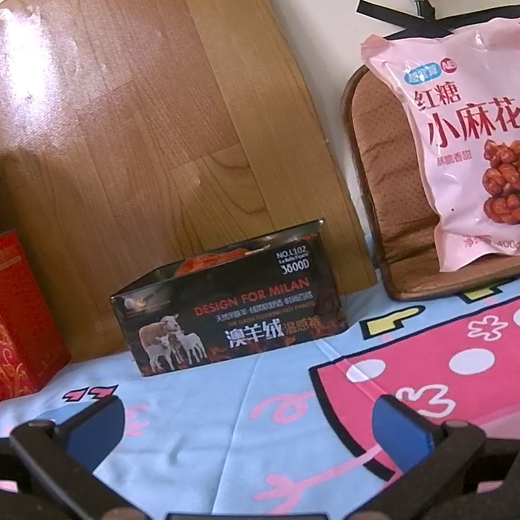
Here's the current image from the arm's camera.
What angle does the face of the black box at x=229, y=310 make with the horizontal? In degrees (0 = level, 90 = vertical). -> 87 deg.
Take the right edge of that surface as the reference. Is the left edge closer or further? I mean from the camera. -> Further.
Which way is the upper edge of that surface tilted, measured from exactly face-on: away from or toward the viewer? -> Toward.
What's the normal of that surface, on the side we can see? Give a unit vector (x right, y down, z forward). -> x=-0.18, y=0.20, z=-0.96
